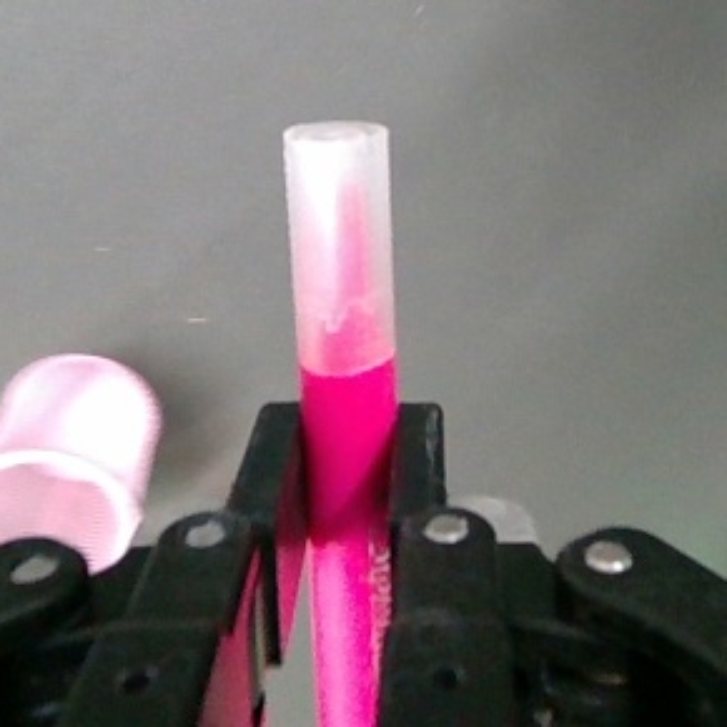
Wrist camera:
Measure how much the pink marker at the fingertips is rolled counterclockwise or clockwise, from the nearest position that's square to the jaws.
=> 0 degrees
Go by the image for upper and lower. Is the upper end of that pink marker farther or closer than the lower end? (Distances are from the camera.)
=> Closer
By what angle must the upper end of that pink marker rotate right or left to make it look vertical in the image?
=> Turn it right by 1 degree
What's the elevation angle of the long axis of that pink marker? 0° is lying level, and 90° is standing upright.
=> 11 degrees
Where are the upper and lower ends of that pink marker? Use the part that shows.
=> <339, 123> and <354, 726>
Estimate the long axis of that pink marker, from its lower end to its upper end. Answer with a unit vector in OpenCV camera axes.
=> x=-0.03, y=-0.94, z=-0.34
